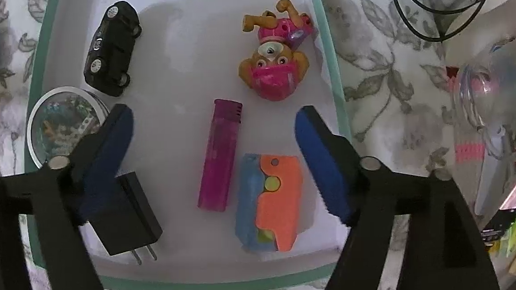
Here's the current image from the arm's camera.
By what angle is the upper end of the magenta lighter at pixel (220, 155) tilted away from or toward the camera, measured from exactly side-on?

1 deg away

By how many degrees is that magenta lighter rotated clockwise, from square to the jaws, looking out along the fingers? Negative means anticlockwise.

11

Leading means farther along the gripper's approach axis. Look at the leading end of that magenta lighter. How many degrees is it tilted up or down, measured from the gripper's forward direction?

49 deg up

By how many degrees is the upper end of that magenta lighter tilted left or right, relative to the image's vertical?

9 deg right

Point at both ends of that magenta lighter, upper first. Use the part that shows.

(228, 100) and (211, 210)

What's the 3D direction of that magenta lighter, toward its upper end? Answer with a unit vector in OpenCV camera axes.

(0.11, -0.99, 0.07)

